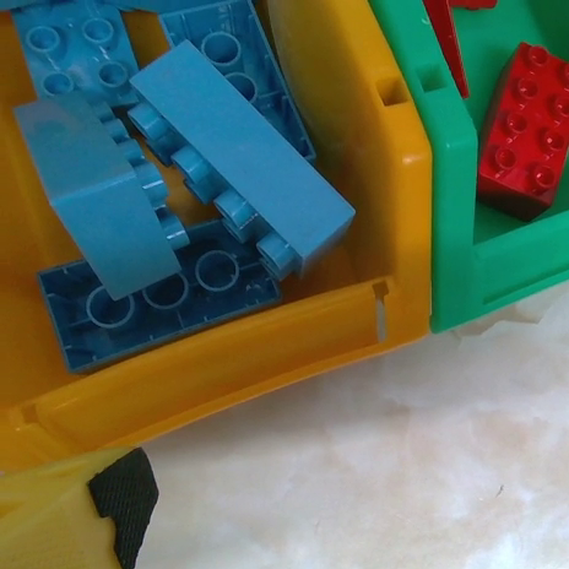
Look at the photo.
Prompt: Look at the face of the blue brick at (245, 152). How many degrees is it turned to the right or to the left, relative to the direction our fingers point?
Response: To the right by 16 deg.

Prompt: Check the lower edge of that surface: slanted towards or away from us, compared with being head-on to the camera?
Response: Towards us.

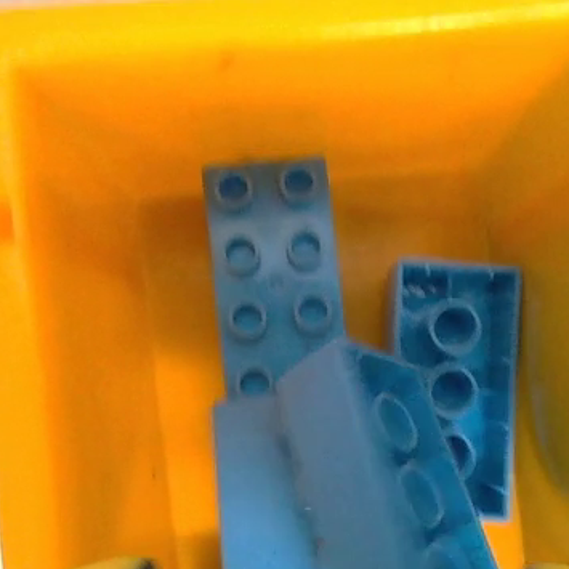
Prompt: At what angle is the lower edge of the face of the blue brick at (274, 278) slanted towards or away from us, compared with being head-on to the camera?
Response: Towards us by 9 deg.

